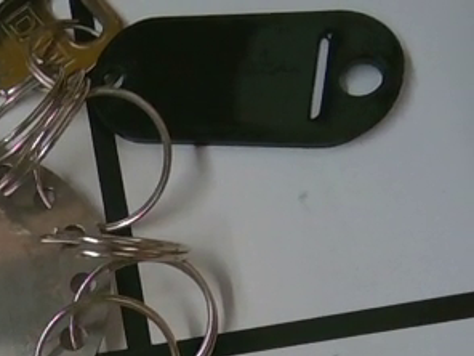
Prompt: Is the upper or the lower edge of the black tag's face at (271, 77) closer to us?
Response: lower

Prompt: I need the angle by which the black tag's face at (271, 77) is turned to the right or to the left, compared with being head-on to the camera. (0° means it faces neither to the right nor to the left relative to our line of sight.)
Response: 10 degrees right

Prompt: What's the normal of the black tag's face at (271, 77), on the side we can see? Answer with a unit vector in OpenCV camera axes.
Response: x=0.12, y=-0.49, z=-0.86

